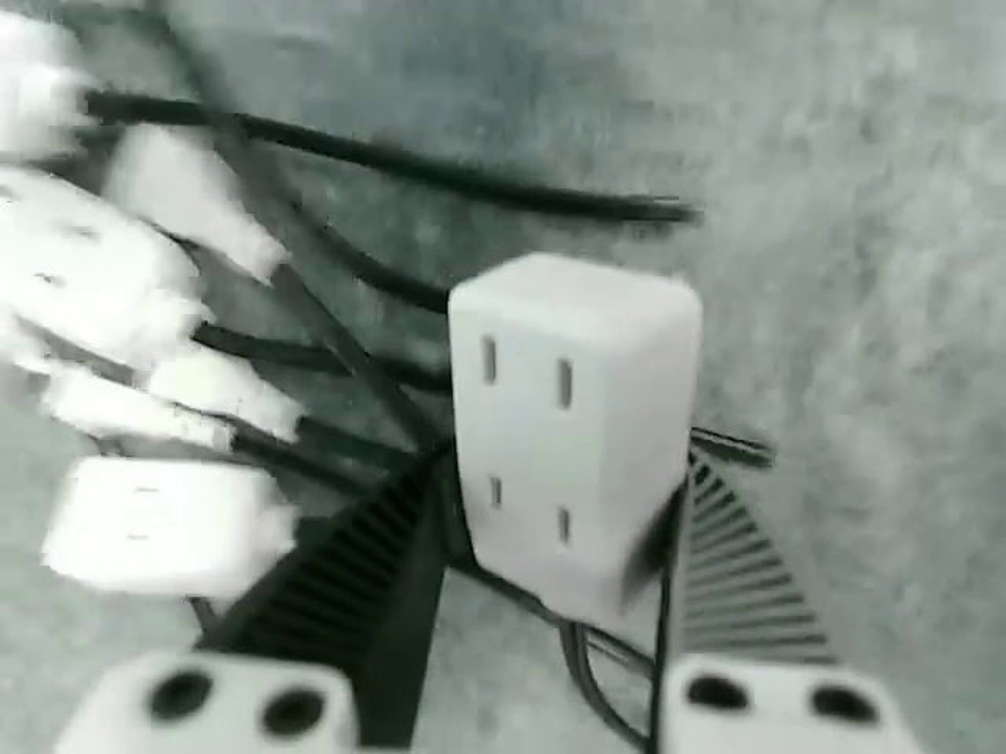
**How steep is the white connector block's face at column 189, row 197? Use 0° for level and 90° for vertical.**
2 degrees

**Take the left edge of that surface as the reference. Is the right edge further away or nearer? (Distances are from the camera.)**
nearer

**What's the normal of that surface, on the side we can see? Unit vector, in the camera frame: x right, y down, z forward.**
x=-0.16, y=0.31, z=-0.94

